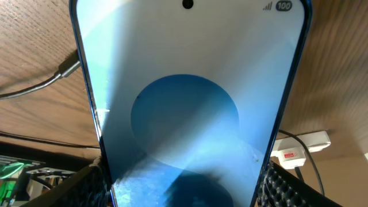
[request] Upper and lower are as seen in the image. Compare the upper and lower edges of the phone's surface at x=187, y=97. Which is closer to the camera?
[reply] The upper edge.
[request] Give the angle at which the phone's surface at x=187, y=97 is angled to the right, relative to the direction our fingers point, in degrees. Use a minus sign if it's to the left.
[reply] -2
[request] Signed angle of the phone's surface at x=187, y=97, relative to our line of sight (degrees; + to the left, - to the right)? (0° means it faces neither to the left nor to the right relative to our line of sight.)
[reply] 2
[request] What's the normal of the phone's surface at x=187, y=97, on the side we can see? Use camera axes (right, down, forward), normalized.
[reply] [-0.04, 0.41, -0.91]
